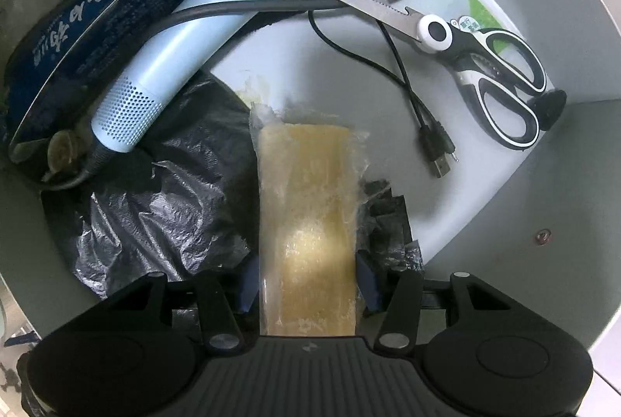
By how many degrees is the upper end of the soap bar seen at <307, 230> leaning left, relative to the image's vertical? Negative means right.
2
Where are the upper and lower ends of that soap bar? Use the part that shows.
<304, 122> and <310, 337>
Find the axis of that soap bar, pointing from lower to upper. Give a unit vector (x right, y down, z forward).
(-0.03, -0.99, 0.11)
